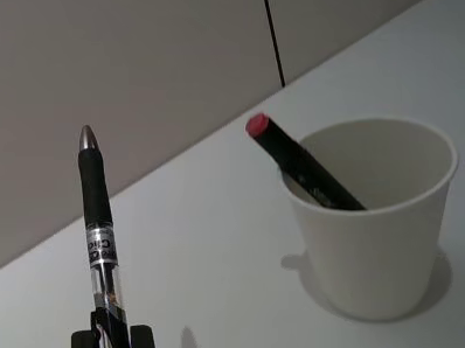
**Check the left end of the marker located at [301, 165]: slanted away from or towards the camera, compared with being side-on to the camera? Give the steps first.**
Ends: left [251, 117]; right [354, 217]
Axis, right to left (right, down, forward): x=-0.64, y=-0.60, z=-0.48
Result: Towards

